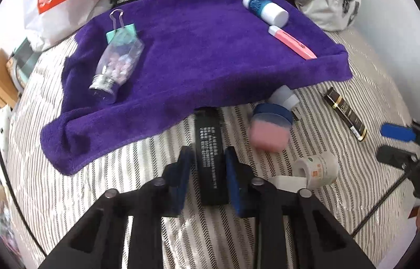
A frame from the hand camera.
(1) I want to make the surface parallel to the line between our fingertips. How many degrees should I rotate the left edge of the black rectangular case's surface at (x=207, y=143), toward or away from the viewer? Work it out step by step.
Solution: Normal (right, down, forward): x=-0.02, y=-0.32, z=-0.95
Line between the fingertips: x=1.00, y=0.00, z=0.03
Result: turn it 3° toward the viewer
